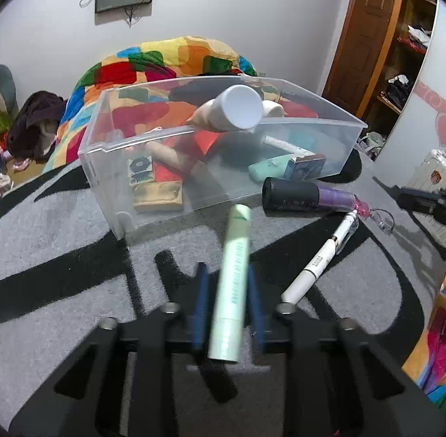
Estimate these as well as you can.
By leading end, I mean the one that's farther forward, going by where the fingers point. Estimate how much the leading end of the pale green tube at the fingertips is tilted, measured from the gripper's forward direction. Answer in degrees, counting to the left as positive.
-7
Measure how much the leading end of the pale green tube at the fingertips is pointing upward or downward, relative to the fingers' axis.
Up by 30 degrees
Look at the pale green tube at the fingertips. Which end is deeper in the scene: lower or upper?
Upper
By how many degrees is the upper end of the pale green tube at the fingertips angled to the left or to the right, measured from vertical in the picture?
Right by 6 degrees
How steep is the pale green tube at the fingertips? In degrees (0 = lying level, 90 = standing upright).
2 degrees
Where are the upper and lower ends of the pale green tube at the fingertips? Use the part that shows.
240,204 and 223,360
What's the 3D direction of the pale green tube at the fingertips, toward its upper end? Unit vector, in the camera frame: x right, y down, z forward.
(0.13, -0.72, 0.69)
